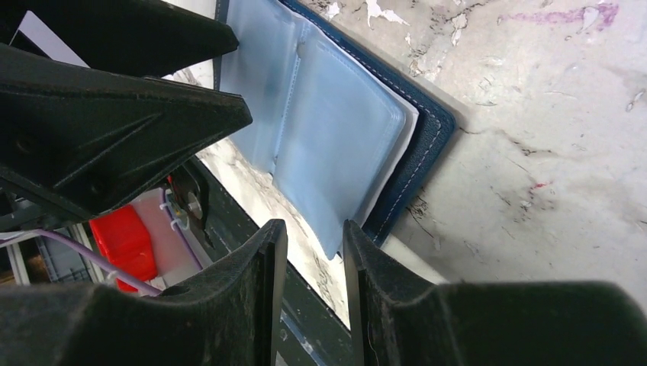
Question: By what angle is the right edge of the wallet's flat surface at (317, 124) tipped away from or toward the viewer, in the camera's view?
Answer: 51 degrees toward the viewer.

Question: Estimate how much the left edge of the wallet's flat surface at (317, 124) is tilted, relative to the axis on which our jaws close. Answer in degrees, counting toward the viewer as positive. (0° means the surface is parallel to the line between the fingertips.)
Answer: -48

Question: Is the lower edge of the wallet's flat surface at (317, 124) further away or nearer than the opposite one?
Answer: Further away.

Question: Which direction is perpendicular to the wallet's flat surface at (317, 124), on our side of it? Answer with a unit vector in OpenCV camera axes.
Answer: (-0.75, 0.28, -0.60)

